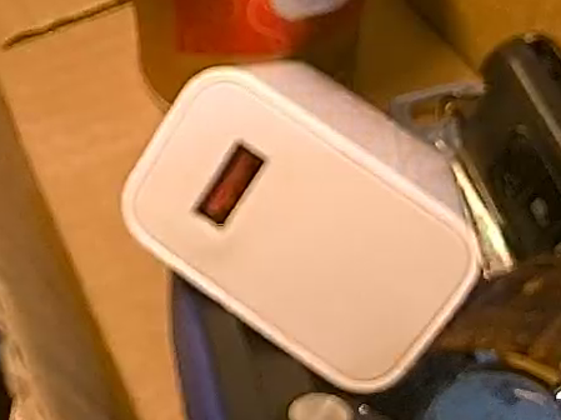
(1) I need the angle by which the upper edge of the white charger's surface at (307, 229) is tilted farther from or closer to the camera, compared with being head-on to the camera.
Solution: Closer by 15 degrees.
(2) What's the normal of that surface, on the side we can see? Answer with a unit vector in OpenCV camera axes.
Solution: x=-0.20, y=0.23, z=-0.95
